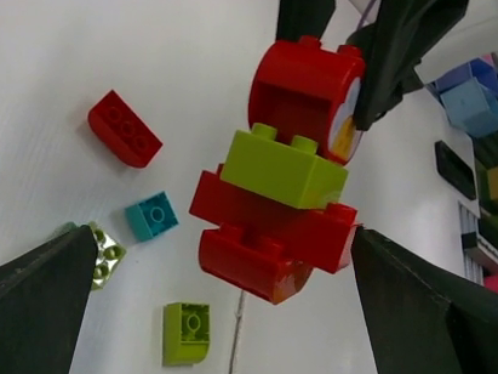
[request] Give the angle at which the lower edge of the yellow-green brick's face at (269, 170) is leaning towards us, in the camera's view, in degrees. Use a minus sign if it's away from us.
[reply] 4
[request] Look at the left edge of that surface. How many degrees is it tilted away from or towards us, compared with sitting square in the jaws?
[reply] away by 21°
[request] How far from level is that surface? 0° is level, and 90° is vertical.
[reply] 67°
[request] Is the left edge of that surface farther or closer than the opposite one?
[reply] farther
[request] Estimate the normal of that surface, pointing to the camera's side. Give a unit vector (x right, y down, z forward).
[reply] x=-0.34, y=-0.03, z=-0.94
